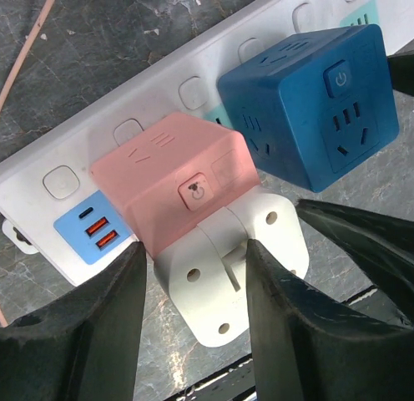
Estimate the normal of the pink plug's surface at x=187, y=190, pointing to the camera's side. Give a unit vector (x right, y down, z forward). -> [0.41, 0.21, -0.89]
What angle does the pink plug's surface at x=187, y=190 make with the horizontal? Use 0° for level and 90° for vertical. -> 10°.
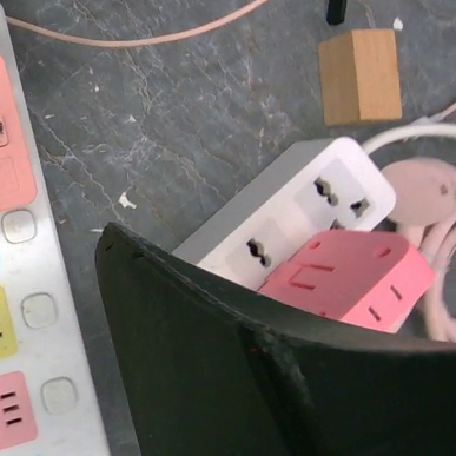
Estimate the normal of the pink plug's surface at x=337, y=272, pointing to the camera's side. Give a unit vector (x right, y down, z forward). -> [-0.54, -0.74, -0.40]
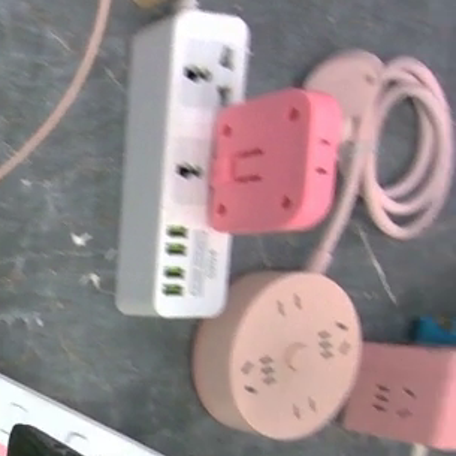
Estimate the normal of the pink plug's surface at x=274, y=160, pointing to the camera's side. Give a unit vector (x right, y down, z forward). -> [-0.70, -0.04, -0.72]
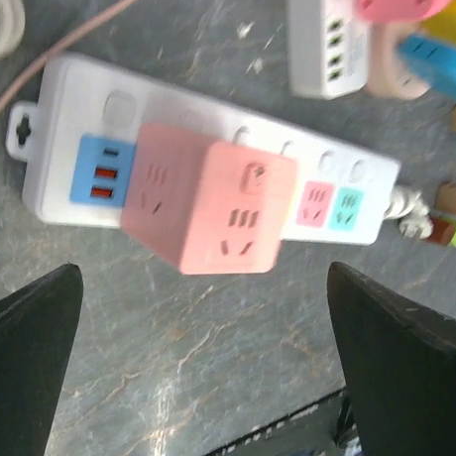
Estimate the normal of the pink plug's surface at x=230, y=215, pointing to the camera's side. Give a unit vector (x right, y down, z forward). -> [0.61, 0.31, -0.73]
